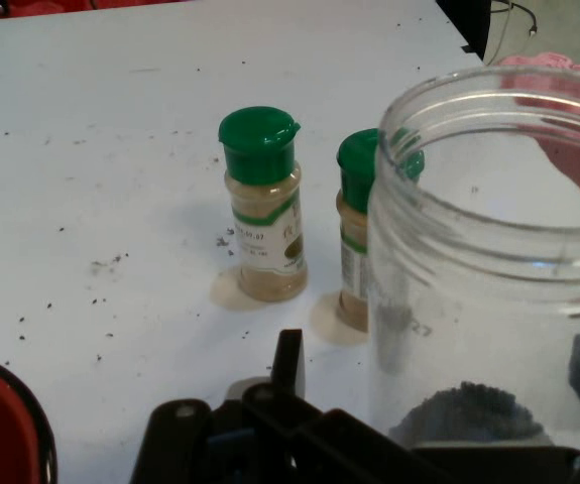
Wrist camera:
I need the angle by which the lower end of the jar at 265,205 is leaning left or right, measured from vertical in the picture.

7 deg right

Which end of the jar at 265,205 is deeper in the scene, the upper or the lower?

the lower end

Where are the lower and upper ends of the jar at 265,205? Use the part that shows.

277,300 and 253,107

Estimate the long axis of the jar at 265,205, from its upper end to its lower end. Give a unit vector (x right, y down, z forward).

[0.08, 0.77, 0.63]

